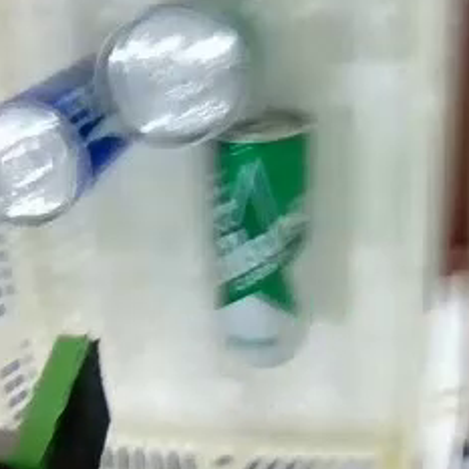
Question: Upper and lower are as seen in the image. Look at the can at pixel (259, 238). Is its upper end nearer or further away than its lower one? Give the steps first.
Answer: Ends: upper (256, 111); lower (264, 365)
Axis, lower to upper (right, down, forward): [-0.04, -0.91, -0.42]
Result: Nearer.

